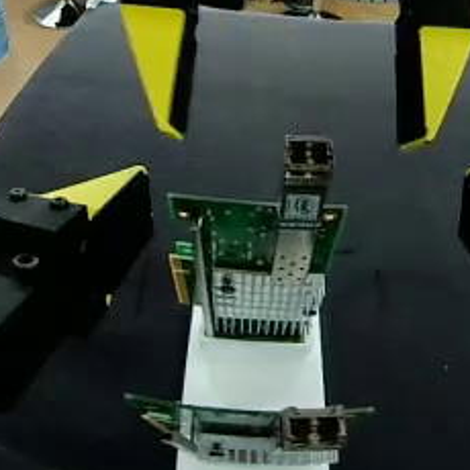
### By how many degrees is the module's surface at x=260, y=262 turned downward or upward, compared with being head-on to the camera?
Down by 56 degrees

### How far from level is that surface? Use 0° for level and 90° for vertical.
87 degrees

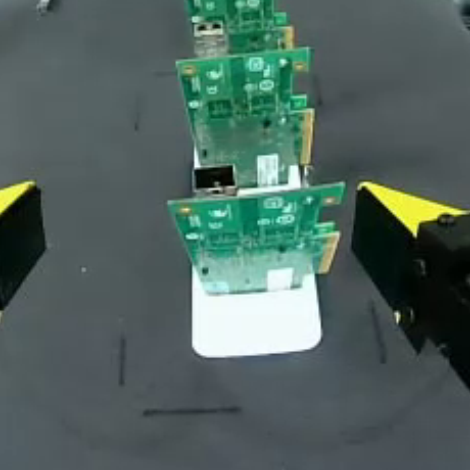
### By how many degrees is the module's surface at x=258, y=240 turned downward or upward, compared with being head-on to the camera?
Down by 65 degrees

